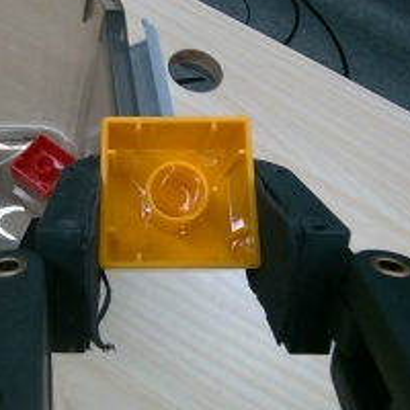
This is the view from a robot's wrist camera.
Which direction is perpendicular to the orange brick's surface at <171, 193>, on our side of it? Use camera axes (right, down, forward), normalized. [0.15, -0.25, -0.95]
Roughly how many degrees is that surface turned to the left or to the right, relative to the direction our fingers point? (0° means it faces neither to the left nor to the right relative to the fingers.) 0 degrees
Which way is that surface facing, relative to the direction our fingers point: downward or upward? Up
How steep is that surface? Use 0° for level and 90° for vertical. 13 degrees
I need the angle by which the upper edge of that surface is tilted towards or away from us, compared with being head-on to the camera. 16 degrees away
